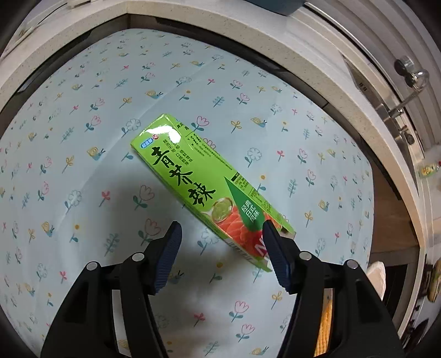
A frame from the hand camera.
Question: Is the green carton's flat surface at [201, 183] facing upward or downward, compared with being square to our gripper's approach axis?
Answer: Upward

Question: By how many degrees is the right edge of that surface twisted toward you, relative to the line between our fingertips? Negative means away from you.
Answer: -10

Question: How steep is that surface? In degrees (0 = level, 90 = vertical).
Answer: 7 degrees

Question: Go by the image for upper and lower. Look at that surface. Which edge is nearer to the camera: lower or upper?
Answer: The lower edge

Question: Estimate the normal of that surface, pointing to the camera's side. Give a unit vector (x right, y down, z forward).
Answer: x=0.19, y=-0.24, z=-0.95

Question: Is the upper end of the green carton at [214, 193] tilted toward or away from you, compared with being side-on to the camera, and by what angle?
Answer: 0 degrees

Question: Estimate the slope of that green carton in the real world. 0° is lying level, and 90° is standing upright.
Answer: 2 degrees

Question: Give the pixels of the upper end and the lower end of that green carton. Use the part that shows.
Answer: [151, 122] and [279, 261]

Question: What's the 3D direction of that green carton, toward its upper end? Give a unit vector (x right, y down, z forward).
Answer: x=-0.68, y=-0.73, z=0.04

